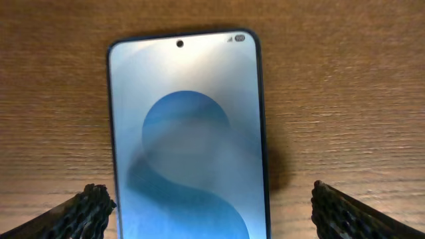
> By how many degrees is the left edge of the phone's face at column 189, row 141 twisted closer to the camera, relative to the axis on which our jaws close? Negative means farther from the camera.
-3
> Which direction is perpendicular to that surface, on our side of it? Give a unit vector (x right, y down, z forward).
[-0.05, 0.01, -1.00]
